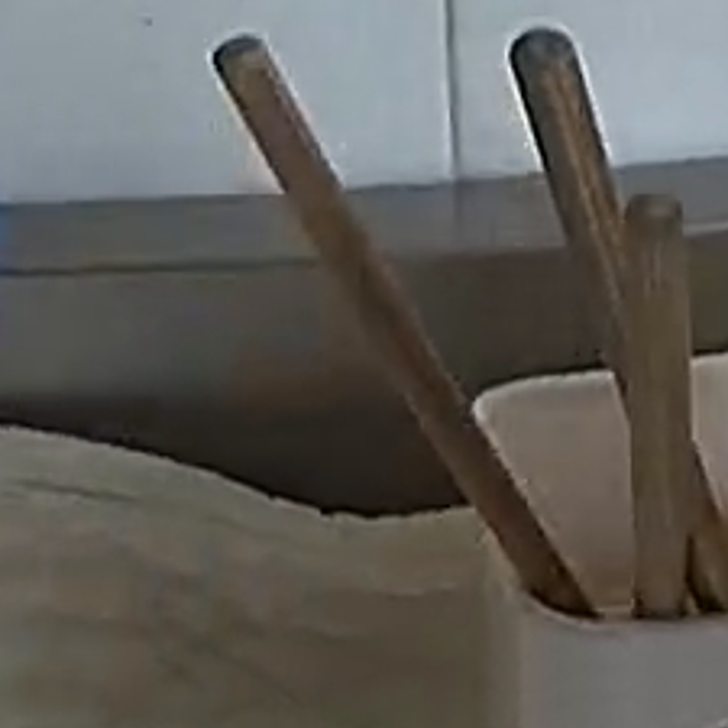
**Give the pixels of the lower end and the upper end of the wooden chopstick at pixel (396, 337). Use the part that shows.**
(576, 624) and (228, 42)

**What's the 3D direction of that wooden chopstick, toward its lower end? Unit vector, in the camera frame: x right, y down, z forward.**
[0.42, 0.71, 0.56]

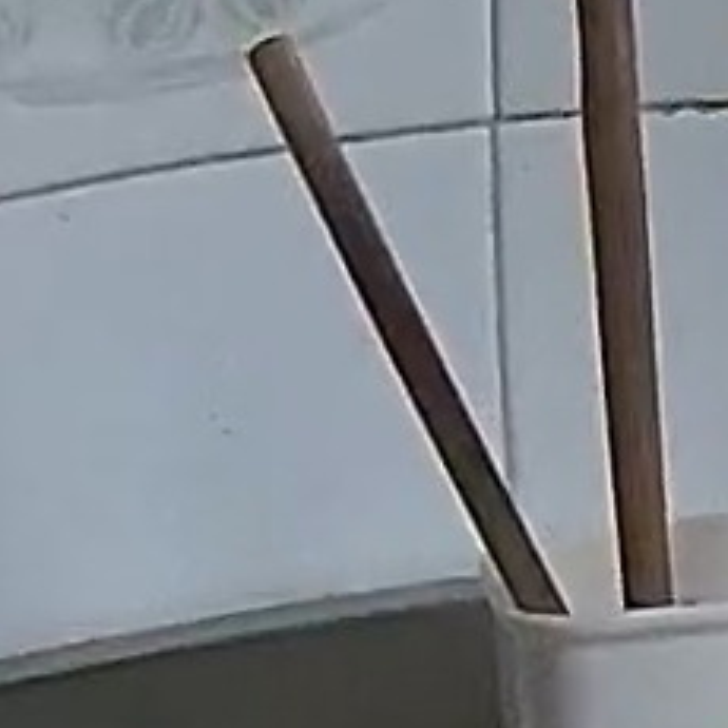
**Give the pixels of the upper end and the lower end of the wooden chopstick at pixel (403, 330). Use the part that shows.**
(264, 39) and (549, 622)

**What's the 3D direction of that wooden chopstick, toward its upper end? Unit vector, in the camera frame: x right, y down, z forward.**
[-0.46, -0.89, -0.05]

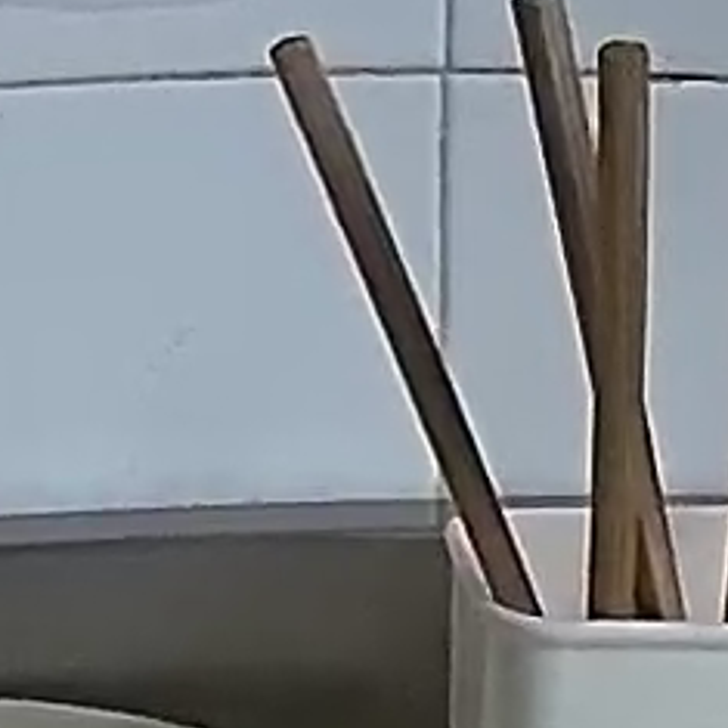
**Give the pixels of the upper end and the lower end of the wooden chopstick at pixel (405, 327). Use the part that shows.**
(286, 37) and (523, 619)

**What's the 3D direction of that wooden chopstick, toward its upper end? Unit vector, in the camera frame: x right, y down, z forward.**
[-0.37, -0.91, -0.18]

